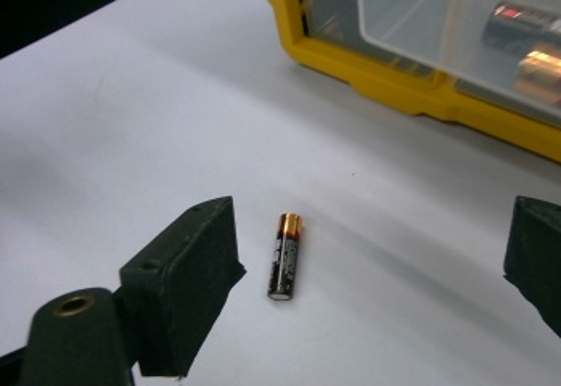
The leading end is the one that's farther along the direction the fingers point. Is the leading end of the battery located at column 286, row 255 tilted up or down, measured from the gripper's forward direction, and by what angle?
38° up
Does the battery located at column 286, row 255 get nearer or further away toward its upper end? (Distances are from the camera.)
further away
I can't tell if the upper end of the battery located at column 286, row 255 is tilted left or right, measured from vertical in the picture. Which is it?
right
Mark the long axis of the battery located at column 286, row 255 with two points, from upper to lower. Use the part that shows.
column 292, row 213 and column 279, row 300
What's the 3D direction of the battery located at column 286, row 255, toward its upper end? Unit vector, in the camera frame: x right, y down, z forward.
(0.14, -0.83, 0.54)
